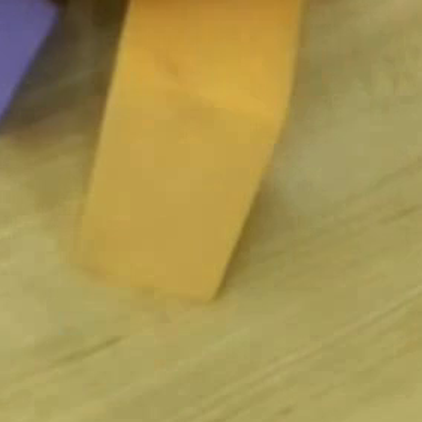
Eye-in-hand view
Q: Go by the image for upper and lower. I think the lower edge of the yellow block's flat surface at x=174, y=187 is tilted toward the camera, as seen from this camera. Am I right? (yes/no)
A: no
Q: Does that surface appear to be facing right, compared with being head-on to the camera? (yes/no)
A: no
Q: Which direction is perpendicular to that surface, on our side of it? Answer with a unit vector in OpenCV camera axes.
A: [-0.10, 0.70, -0.71]
